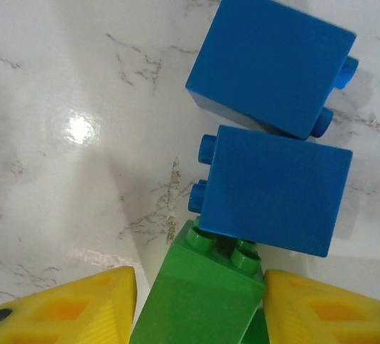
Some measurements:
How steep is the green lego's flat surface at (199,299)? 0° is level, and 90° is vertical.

1°.

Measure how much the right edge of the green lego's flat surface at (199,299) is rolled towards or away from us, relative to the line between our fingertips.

Towards us by 7°.

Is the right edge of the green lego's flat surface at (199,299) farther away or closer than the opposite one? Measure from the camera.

Closer.

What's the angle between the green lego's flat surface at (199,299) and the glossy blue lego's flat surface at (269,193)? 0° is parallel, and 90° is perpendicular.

1°.

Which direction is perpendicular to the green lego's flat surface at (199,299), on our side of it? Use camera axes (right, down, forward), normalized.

(-0.16, 0.05, -0.99)

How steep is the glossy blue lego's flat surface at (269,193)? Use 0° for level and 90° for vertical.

1°.

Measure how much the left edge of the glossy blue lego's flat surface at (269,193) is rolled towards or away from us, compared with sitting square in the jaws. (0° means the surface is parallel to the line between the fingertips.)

Away from us by 6°.

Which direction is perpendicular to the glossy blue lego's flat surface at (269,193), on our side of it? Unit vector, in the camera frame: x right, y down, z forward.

(-0.15, 0.04, -0.99)

